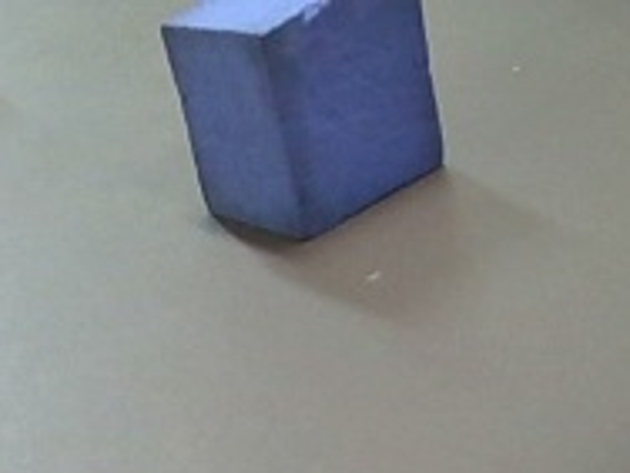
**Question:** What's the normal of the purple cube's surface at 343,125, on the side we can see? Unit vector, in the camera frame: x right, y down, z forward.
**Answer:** [0.58, 0.19, -0.80]

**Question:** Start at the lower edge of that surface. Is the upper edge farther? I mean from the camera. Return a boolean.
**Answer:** False

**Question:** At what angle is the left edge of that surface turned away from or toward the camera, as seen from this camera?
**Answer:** Toward by 37°

